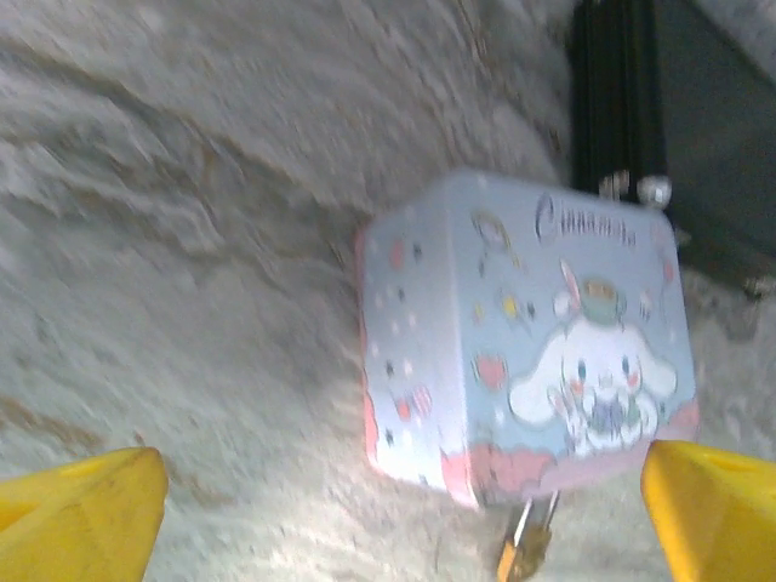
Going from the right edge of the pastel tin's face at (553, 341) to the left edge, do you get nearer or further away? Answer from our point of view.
nearer
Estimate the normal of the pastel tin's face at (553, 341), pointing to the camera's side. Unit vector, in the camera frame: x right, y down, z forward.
[0.54, -0.15, -0.83]
